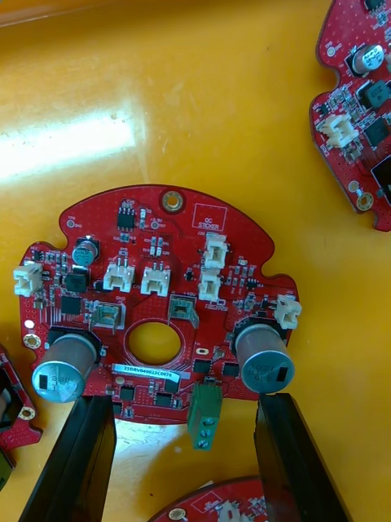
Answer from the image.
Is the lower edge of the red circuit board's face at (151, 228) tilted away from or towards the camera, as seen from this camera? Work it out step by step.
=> Normal (right, down, forward): x=0.03, y=0.38, z=-0.93
Result: away from the camera
